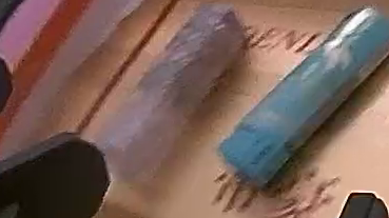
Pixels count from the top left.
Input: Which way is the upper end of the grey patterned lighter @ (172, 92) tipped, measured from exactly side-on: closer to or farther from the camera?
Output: Farther
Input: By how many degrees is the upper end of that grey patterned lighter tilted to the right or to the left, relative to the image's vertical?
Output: 37 deg right
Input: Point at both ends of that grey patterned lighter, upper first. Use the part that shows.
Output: (235, 10) and (112, 175)
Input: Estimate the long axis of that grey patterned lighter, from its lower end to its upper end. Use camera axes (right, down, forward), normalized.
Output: (0.58, -0.77, 0.28)
